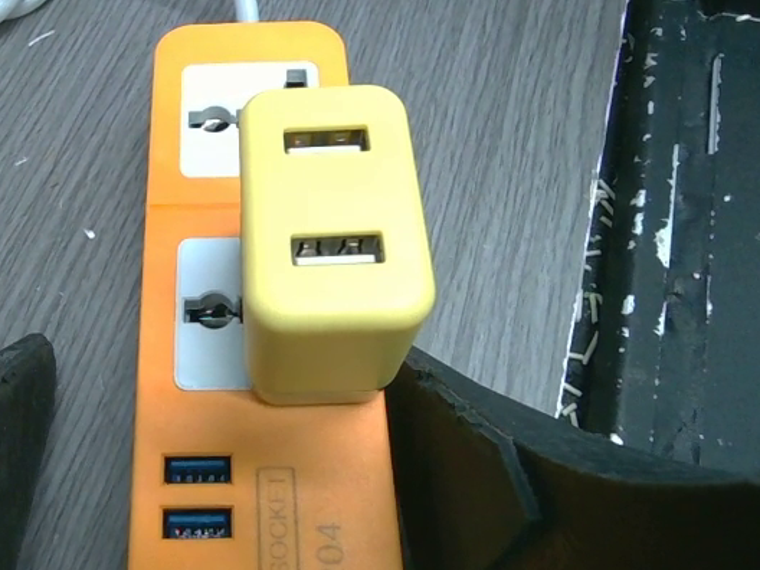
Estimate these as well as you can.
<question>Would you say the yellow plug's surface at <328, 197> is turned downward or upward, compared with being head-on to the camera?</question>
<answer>up</answer>
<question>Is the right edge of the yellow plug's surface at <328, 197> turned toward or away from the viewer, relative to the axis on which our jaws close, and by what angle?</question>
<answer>toward by 5 degrees</answer>
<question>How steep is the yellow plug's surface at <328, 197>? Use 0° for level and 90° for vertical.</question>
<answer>3 degrees</answer>
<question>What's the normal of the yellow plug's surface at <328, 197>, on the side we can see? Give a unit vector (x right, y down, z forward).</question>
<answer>[0.14, -0.41, -0.90]</answer>
